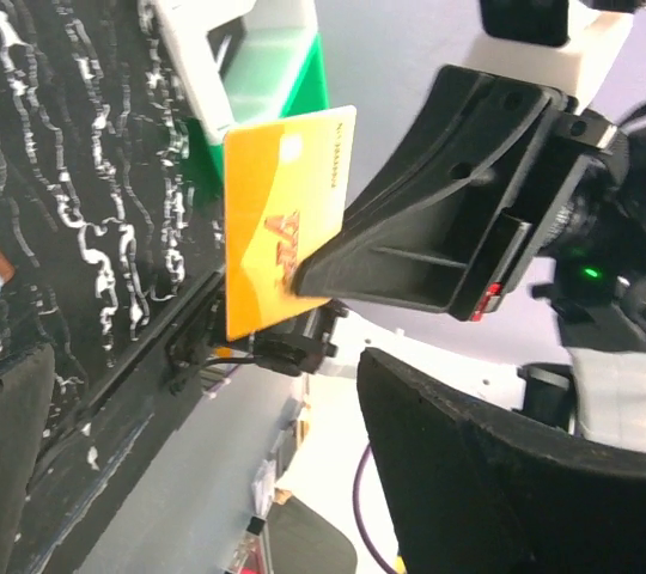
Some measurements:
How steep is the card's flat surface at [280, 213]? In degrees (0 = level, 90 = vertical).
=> 36°.
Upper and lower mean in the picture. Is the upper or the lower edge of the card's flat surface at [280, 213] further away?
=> Lower.
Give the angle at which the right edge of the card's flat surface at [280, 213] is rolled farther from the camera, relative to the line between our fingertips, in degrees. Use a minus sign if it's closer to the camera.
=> 27
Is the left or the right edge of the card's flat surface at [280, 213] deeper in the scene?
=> Right.
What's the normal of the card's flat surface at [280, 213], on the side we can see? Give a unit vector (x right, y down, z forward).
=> [0.60, 0.48, -0.64]
